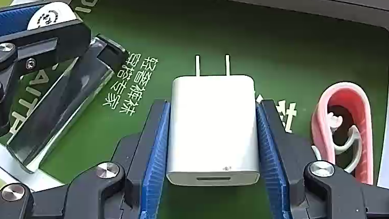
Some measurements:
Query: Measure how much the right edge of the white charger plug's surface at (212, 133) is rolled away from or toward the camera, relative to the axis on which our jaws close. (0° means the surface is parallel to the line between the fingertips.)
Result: Toward the camera by 4 deg
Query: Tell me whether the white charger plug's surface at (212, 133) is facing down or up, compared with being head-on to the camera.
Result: Up
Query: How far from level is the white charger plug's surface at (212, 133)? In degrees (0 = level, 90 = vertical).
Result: 4 deg
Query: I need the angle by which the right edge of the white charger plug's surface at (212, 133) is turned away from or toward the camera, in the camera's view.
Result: Toward the camera by 3 deg
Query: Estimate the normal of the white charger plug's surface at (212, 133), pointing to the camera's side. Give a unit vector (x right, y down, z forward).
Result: (-0.10, -0.37, -0.92)
